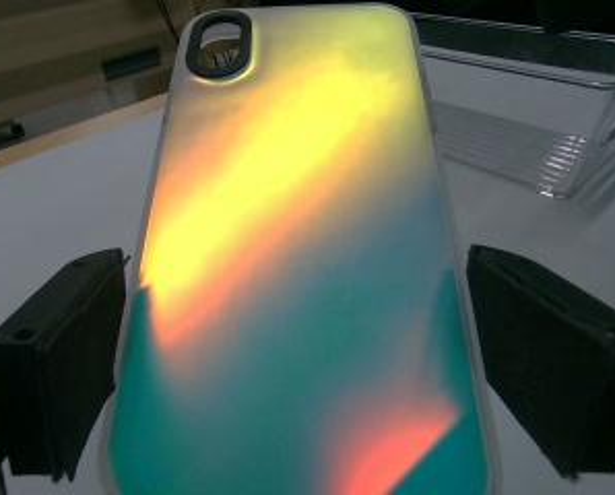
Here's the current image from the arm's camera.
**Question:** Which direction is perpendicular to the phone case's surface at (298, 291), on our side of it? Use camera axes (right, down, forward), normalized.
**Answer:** (0.03, -0.43, -0.90)

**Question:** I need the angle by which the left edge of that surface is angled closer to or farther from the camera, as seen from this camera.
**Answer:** Closer by 1 degree

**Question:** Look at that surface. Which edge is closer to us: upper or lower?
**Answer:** Lower

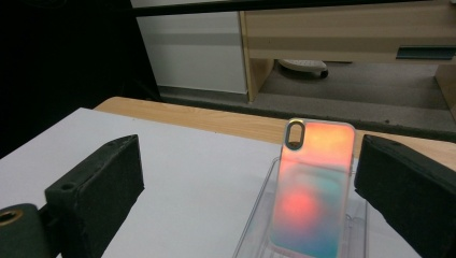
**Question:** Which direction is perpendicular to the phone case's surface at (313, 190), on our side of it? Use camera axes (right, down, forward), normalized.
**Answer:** (-0.37, -0.13, -0.92)

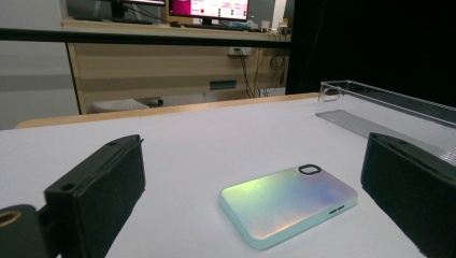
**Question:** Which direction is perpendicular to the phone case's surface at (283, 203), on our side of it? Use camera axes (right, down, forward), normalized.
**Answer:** (0.06, -0.90, -0.43)

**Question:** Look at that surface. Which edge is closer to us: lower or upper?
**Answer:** Lower

